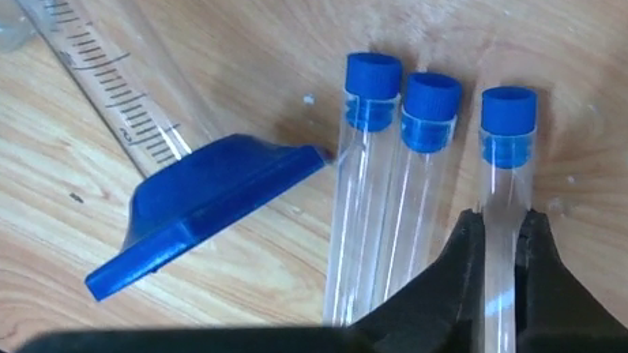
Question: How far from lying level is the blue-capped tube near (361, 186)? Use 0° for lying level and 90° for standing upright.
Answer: 7 deg

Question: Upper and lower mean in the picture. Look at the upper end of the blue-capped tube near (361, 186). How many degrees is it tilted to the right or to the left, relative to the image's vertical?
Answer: to the right by 6 deg

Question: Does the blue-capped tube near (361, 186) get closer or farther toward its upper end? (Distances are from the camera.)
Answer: closer

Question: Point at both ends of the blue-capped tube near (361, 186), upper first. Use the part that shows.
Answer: (375, 53) and (347, 325)

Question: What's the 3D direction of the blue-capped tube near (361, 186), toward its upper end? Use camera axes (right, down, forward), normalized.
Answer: (0.04, -0.83, -0.55)

